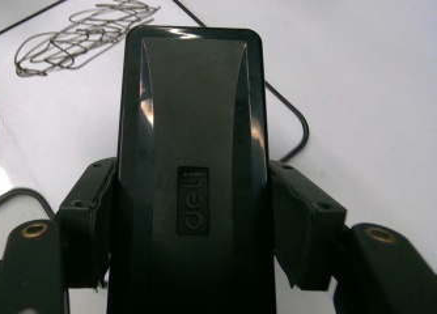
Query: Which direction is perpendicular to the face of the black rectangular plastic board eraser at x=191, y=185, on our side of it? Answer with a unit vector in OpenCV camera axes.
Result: (0.20, -0.16, -0.97)
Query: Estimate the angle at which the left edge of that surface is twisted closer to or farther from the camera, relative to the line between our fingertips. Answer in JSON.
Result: {"direction": "none", "degrees": 0}
